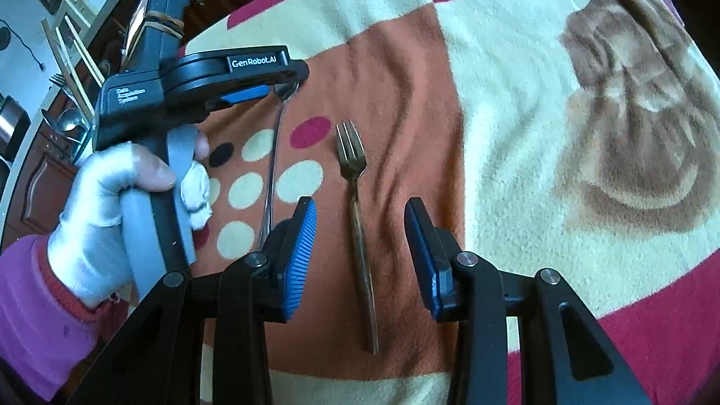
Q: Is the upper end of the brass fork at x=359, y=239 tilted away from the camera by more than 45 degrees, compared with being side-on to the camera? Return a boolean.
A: False
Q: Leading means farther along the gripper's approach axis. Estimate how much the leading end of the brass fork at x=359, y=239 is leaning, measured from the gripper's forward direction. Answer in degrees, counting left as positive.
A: 8
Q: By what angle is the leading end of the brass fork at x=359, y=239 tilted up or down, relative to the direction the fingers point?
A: 37 degrees up.
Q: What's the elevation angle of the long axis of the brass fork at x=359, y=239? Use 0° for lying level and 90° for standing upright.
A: 0 degrees.
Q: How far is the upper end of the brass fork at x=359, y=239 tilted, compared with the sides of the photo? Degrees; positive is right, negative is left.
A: -7
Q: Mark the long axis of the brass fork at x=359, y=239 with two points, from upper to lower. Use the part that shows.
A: x=345, y=121 and x=374, y=354
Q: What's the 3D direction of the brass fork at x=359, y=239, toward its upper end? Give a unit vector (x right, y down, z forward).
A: x=-0.12, y=-0.90, z=0.41
